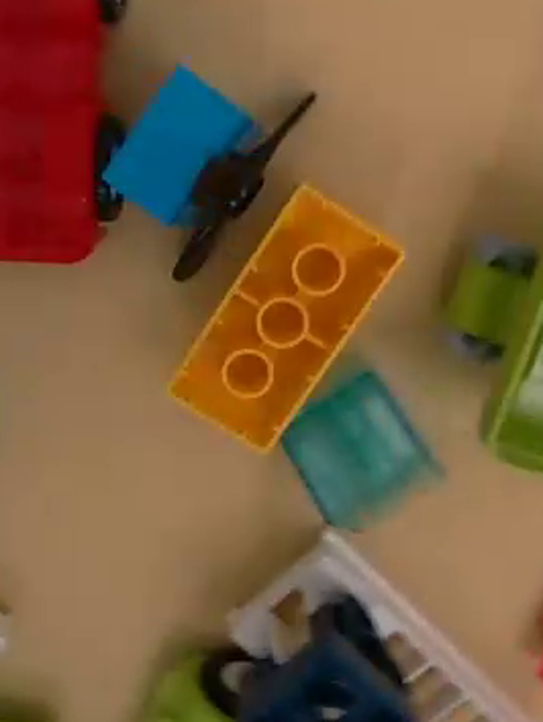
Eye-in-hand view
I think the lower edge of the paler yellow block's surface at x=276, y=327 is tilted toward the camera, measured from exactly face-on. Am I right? no
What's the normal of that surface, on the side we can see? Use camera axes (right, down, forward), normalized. [0.01, 0.29, -0.96]
